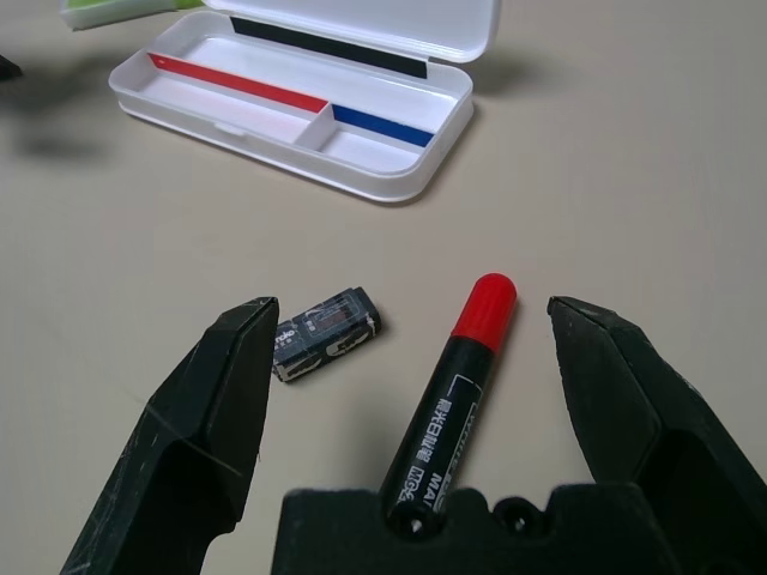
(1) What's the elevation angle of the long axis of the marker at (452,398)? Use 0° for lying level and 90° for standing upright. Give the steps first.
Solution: Ends: upper (501,275); lower (398,531)
Axis, lower to upper (right, down, forward): x=0.42, y=-0.77, z=0.48
Up: x=-0.07, y=-0.53, z=-0.84
Result: 1 degree
